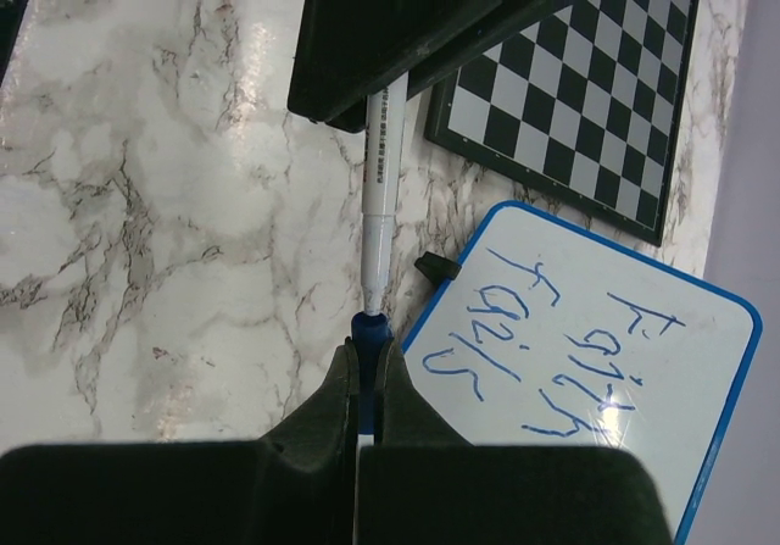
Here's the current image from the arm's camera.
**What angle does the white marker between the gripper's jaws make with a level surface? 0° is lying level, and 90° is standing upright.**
13°

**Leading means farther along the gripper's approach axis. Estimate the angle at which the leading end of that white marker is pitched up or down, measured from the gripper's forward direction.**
55° up

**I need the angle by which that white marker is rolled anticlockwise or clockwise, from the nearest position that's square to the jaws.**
6° clockwise

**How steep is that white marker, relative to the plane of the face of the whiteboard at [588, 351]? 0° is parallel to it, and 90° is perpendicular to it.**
39°

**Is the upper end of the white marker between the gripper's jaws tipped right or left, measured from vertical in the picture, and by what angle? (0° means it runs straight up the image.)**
4° right

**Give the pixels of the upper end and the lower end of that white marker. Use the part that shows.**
[389, 72] and [372, 315]

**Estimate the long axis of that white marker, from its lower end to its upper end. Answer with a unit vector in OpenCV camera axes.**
(0.08, -0.97, -0.21)

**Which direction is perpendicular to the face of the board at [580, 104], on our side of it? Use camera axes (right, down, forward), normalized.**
(0.50, -0.01, -0.87)

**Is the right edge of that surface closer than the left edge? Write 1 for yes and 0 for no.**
0

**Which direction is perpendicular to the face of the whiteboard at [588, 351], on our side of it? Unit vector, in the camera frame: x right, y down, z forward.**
(-0.10, -0.47, -0.88)

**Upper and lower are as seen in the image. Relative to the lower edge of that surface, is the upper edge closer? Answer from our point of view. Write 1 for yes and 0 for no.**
0

